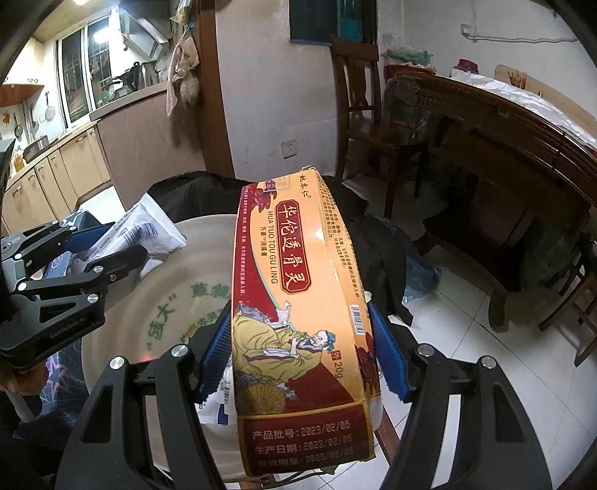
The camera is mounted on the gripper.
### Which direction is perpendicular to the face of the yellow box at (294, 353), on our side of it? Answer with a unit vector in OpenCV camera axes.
x=-0.04, y=-0.66, z=-0.75

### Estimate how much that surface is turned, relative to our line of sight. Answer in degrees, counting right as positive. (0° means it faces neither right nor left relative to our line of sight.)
-4

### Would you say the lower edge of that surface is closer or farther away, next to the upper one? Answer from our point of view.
closer

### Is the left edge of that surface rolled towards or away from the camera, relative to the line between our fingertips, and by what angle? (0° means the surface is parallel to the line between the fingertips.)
2° away from the camera

